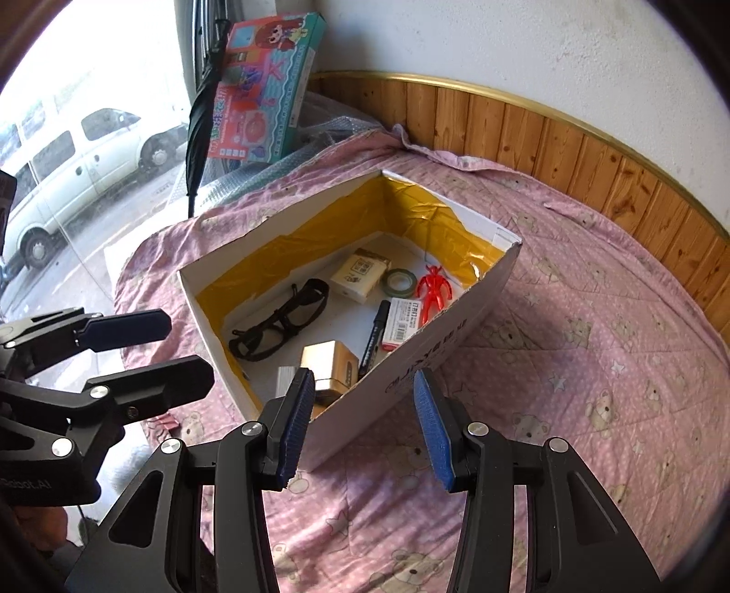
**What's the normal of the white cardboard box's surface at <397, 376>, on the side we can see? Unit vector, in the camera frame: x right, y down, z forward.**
[0.65, 0.55, -0.53]

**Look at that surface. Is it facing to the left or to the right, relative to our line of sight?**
Right.

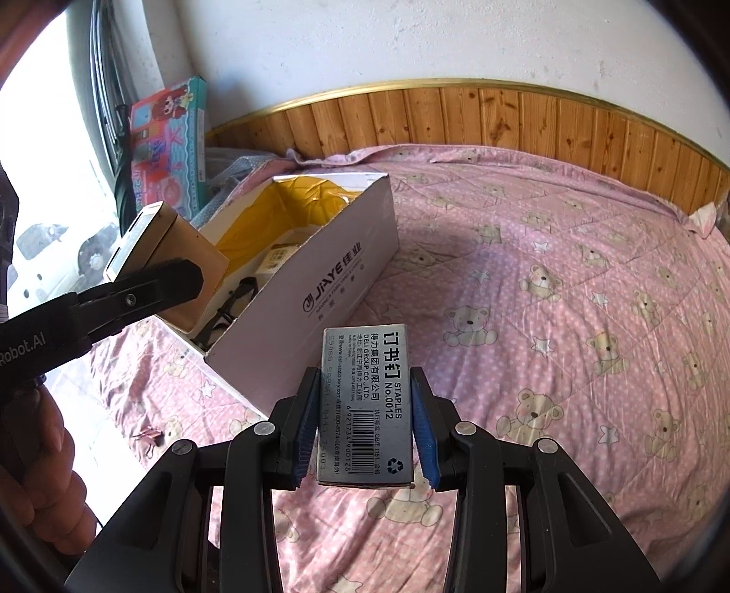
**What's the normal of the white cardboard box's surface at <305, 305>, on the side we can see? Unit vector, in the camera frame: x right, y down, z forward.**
[0.86, 0.22, -0.46]

